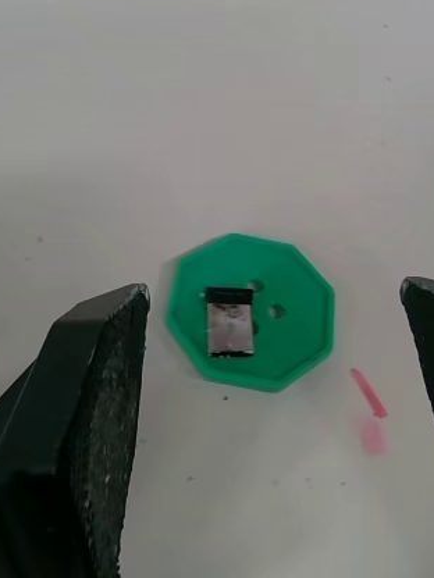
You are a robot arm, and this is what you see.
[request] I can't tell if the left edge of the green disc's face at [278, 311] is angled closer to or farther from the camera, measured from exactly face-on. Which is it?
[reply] Closer.
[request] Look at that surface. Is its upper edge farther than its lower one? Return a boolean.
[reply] True
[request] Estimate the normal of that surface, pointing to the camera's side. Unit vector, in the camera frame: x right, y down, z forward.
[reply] [0.11, -0.47, -0.87]
